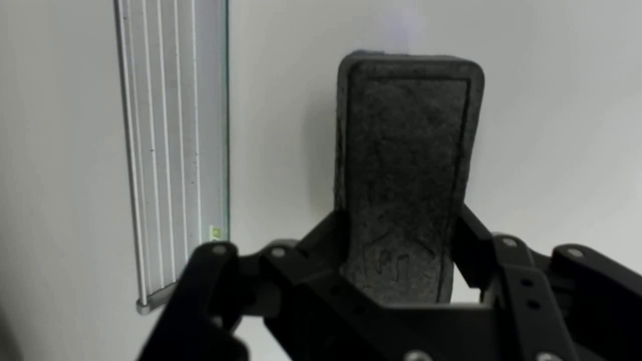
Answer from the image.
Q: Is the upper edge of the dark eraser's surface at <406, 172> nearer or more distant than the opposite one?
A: Nearer.
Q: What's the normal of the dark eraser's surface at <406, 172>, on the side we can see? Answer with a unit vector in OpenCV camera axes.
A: [-0.03, 0.32, -0.95]
